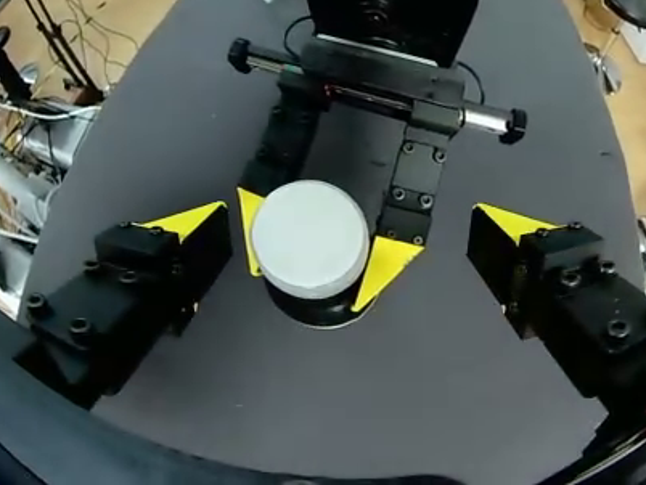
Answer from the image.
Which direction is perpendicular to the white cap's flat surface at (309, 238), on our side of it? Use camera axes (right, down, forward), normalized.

[-0.07, -0.20, -0.98]

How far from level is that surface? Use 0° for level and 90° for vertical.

2°

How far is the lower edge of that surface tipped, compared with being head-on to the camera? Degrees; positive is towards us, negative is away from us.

13

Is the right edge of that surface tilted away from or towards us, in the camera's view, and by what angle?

6° towards us

